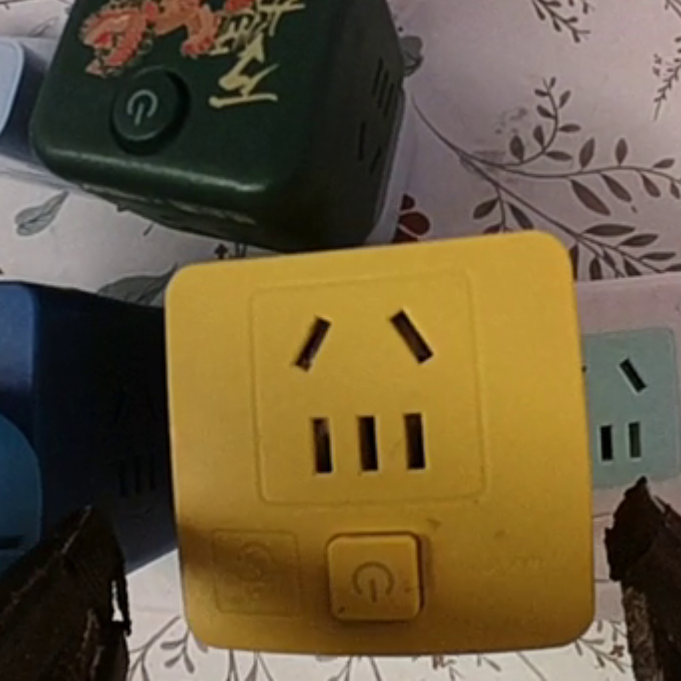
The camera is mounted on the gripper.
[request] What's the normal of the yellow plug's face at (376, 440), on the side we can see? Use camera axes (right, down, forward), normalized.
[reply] x=-0.21, y=-0.04, z=-0.98
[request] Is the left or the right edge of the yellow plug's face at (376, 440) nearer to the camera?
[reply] the right edge
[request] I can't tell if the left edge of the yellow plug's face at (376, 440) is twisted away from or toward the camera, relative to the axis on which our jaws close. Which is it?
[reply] away from the camera
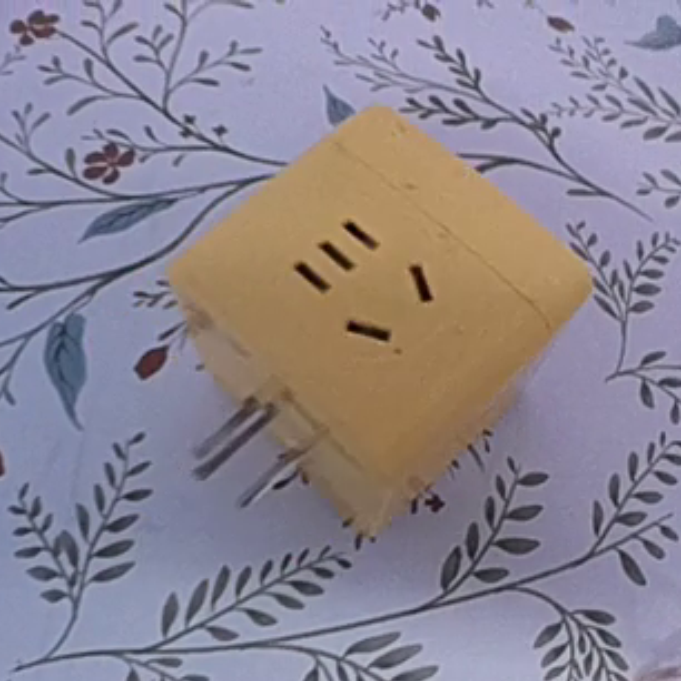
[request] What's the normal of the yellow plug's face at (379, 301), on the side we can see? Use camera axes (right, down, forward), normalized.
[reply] x=0.01, y=-0.38, z=-0.93
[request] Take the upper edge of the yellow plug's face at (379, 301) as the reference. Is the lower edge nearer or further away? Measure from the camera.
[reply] nearer
